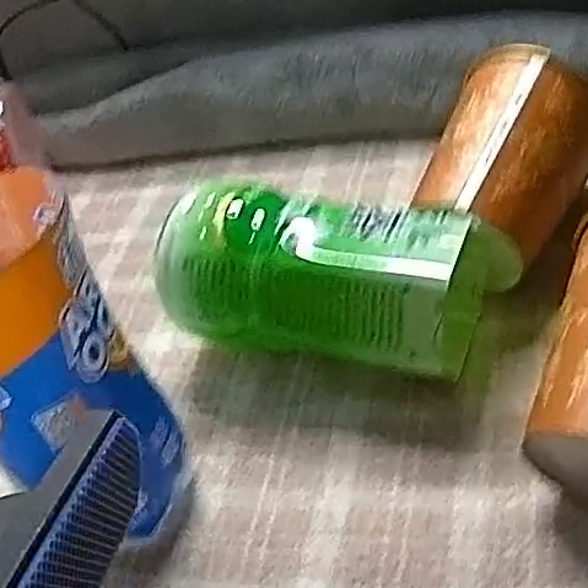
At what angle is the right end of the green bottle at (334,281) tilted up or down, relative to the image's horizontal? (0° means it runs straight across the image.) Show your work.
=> Ends: right (513,311); left (155,249)
Result: 10° down
